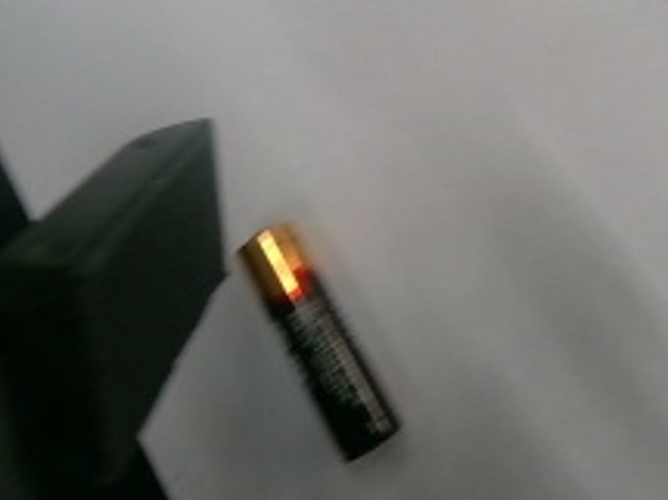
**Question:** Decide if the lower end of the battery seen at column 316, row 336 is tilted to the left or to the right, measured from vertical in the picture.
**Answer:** right

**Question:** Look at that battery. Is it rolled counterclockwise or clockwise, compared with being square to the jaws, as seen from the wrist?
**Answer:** CCW

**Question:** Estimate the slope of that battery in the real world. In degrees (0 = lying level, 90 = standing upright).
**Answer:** 0°

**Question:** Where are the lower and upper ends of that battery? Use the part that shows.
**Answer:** column 373, row 448 and column 261, row 230

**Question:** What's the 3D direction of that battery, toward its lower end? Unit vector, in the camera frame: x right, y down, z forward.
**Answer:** x=0.47, y=0.87, z=-0.14

